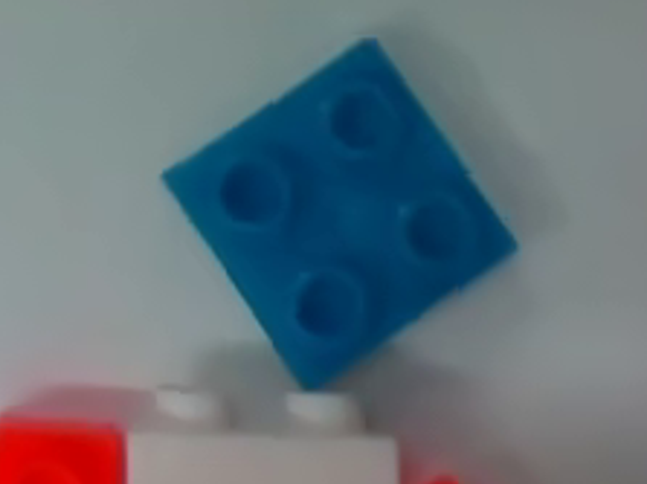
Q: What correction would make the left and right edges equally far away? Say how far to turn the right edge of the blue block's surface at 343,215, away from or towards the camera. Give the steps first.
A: Normal (right, down, forward): x=0.10, y=0.00, z=-0.99
Result: Turn it towards the camera by 6°
